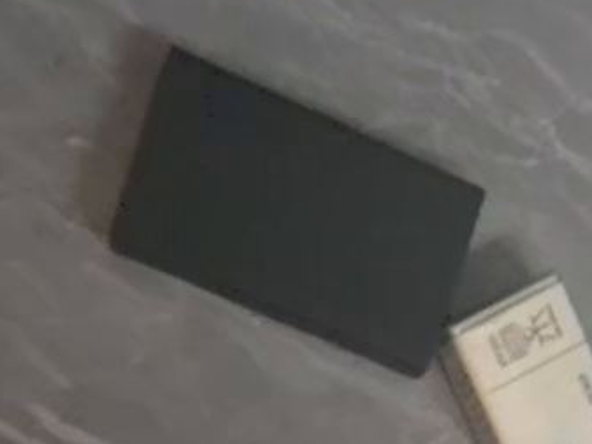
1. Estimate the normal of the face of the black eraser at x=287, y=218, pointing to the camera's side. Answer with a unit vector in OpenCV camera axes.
(0.08, -0.20, -0.98)
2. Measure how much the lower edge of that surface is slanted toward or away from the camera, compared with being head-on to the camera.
toward by 11°
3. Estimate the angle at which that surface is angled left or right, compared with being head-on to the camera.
right by 5°
